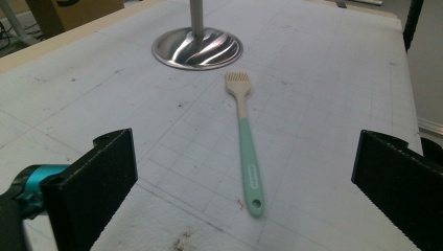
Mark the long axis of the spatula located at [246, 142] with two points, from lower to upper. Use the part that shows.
[256, 217] and [237, 71]
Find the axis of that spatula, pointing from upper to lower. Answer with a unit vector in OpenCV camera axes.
[0.02, 0.71, -0.70]
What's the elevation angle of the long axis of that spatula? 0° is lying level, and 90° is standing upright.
0 degrees
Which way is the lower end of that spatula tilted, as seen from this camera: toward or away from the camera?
toward
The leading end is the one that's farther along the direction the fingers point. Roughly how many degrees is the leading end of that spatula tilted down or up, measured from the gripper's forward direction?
28 degrees up
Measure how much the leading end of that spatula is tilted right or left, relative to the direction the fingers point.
2 degrees left
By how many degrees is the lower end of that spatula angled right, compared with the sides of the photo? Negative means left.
7
